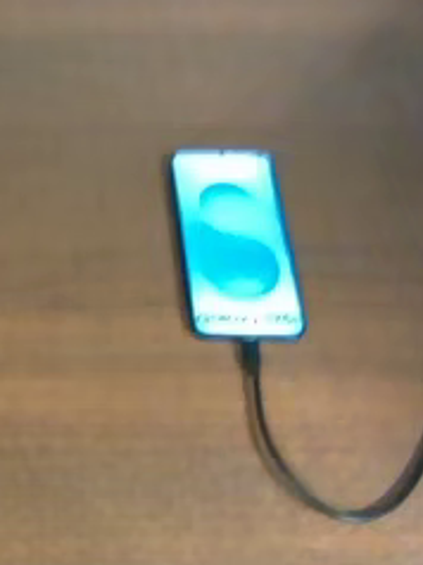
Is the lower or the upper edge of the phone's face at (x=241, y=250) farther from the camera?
upper
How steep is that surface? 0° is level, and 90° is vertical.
1 degree
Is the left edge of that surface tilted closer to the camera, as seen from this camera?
yes
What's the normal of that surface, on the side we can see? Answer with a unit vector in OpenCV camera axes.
[0.29, -0.54, -0.79]
